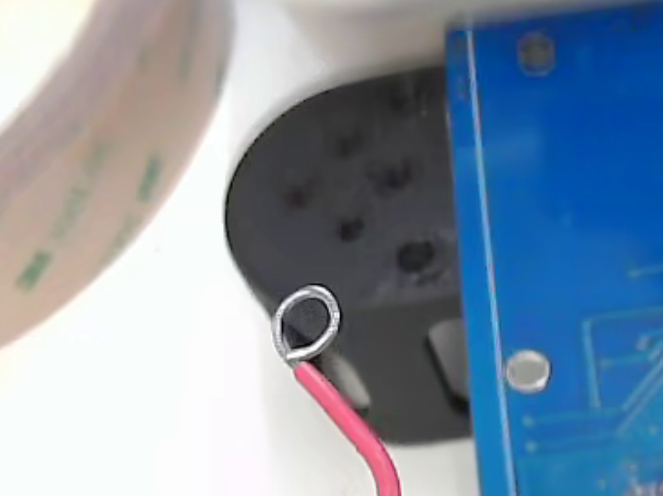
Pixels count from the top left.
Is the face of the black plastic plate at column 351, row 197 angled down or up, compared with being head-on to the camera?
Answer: Up
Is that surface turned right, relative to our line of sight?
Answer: No
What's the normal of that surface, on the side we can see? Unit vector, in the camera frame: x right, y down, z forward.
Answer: (-0.30, -0.53, -0.79)
